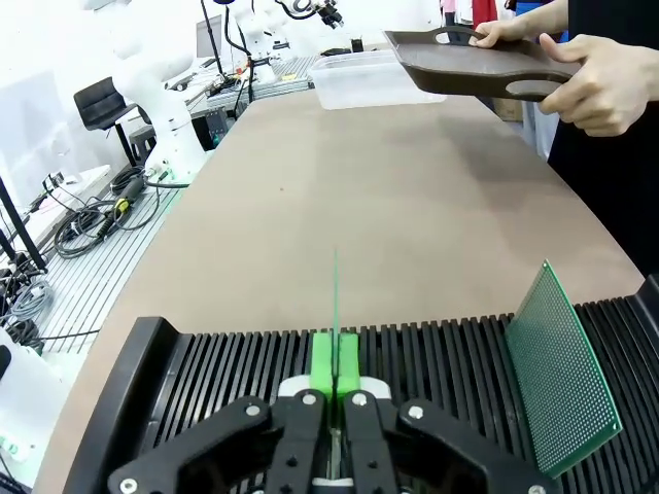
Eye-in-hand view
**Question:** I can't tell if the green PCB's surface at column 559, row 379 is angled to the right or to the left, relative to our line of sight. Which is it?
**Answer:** Left

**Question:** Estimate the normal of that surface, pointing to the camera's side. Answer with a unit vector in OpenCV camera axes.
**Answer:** x=-1.00, y=-0.09, z=0.02

